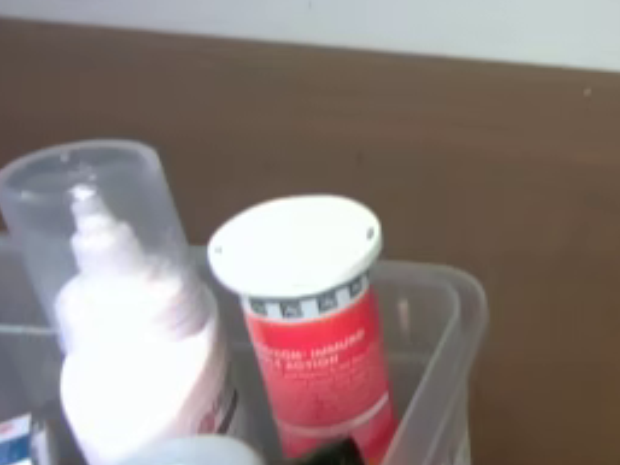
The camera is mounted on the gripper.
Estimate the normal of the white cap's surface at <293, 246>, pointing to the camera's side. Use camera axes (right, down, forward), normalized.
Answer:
(-0.13, -0.78, -0.61)
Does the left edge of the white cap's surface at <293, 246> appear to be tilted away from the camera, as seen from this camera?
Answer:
Yes.
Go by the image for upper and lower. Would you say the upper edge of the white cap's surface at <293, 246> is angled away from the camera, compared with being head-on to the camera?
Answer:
Yes.
